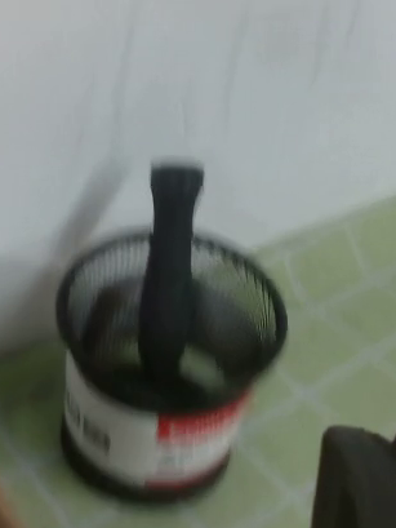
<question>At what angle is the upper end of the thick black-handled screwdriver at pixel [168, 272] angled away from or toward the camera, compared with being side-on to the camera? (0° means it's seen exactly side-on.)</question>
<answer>13 degrees toward</answer>
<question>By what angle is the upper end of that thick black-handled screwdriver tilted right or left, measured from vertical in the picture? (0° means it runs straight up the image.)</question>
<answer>5 degrees right</answer>
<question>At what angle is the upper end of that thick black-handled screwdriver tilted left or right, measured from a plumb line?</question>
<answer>4 degrees left</answer>
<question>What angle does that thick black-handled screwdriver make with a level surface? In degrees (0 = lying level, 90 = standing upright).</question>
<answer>56 degrees</answer>
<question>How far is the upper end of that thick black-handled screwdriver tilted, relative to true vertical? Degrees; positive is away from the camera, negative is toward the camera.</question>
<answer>34</answer>
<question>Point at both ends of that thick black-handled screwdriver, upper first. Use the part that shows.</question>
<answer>[178, 164] and [159, 378]</answer>
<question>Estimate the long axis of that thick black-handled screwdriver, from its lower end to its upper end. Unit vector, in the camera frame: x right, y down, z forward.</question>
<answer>(0.09, -0.98, -0.20)</answer>
